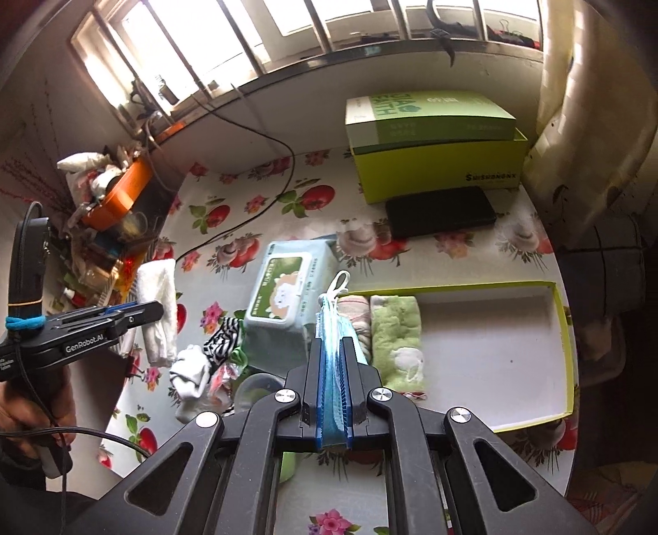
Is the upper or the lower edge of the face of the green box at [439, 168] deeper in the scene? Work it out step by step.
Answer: Normal (right, down, forward): x=-0.04, y=0.84, z=-0.54
Result: lower
